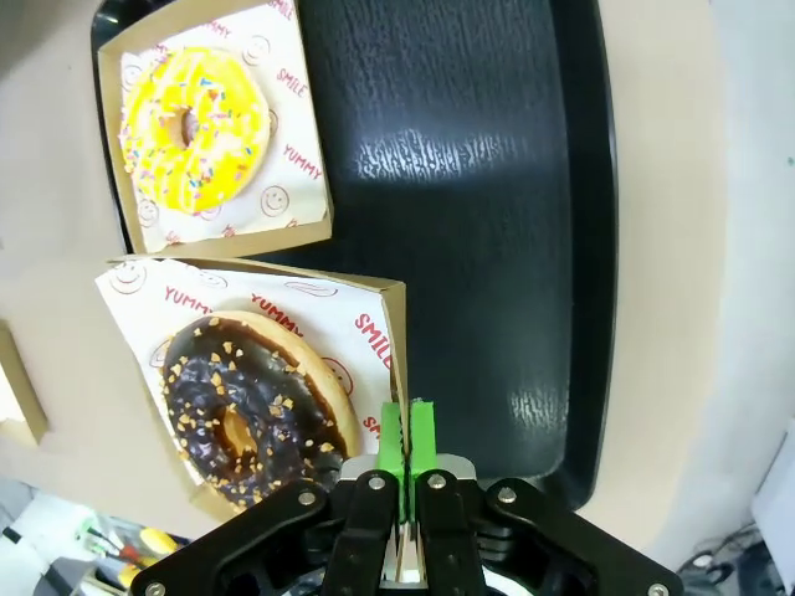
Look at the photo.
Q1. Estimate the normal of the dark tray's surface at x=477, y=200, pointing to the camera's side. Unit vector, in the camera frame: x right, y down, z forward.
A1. x=-0.17, y=0.36, z=-0.92

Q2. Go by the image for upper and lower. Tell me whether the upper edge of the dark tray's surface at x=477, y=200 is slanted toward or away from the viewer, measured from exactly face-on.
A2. toward

